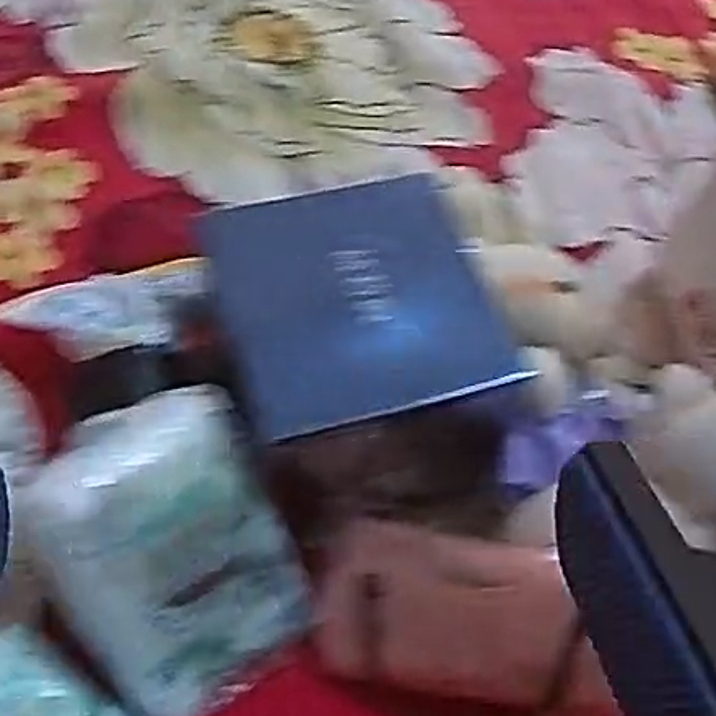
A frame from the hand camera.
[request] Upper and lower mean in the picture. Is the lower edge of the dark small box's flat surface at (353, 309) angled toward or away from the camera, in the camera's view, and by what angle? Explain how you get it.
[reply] Normal (right, down, forward): x=0.14, y=-0.52, z=-0.84
Result: 34° toward
